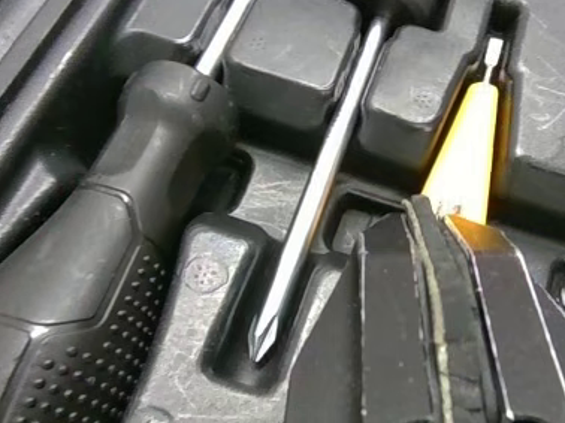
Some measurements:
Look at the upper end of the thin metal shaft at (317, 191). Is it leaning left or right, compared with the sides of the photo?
right
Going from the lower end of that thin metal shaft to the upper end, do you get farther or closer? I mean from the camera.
farther
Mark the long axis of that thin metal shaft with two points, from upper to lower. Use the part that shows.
(383, 17) and (254, 361)
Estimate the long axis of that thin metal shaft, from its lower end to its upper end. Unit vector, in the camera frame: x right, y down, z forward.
(0.33, -0.84, 0.43)
